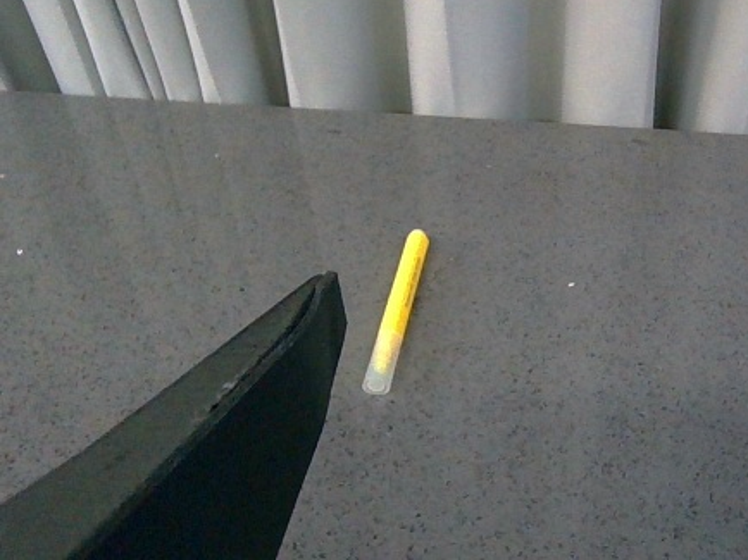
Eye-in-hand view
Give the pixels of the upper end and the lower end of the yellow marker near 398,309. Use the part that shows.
420,230 and 374,393

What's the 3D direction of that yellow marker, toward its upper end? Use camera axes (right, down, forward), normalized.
x=0.22, y=-0.70, z=0.68

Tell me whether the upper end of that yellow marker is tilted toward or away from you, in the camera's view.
Away

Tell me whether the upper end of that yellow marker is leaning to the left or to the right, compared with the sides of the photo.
Right

